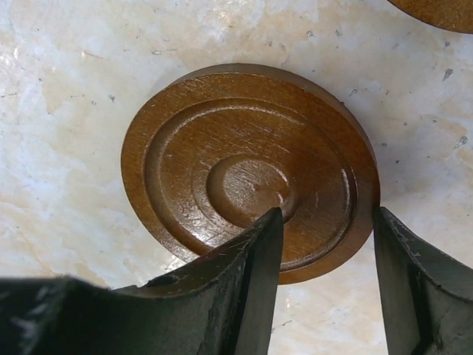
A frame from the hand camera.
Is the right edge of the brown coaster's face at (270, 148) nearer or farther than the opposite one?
nearer

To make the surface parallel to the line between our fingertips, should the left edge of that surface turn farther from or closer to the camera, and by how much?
turn it closer to the camera by 4°

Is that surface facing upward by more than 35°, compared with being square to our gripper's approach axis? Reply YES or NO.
NO

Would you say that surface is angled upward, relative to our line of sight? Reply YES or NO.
NO

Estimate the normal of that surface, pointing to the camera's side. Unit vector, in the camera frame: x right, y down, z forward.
[-0.30, 0.53, -0.79]

